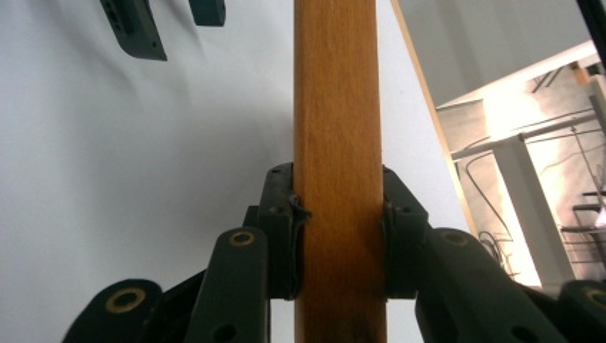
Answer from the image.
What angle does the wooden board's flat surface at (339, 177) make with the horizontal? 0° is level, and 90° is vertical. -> 34 deg
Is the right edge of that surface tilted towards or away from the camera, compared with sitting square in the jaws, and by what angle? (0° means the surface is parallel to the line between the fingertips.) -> 4 deg away
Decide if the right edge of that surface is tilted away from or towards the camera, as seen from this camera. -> away
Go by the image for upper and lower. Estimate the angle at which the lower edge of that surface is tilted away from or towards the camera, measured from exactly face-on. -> 6 deg towards
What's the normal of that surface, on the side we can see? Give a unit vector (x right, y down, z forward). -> [0.08, -0.12, -0.99]
